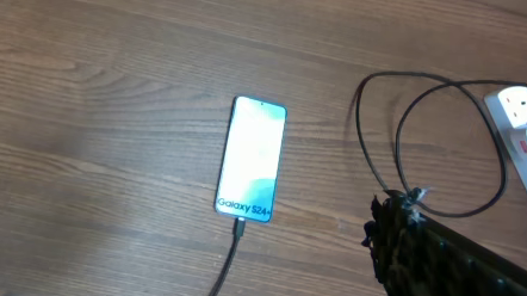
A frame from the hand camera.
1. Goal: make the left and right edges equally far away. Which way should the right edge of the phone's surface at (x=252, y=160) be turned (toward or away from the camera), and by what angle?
turn it 20° toward the camera
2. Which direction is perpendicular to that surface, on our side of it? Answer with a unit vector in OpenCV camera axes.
(0.37, -0.09, -0.92)
